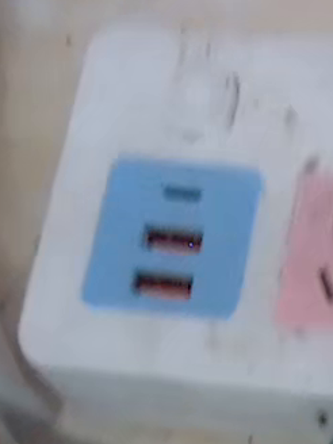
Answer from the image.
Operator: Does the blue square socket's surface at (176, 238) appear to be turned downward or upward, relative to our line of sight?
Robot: up
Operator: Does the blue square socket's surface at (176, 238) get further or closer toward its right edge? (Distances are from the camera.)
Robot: closer
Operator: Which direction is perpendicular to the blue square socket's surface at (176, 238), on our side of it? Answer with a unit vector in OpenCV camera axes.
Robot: x=-0.33, y=-0.55, z=-0.76
